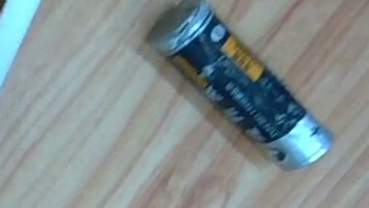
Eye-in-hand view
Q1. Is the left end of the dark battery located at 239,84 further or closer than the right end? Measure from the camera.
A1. closer

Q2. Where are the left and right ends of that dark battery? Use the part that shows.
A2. 164,13 and 318,159

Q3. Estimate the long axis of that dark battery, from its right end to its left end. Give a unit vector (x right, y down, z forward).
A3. [-0.63, -0.65, -0.42]

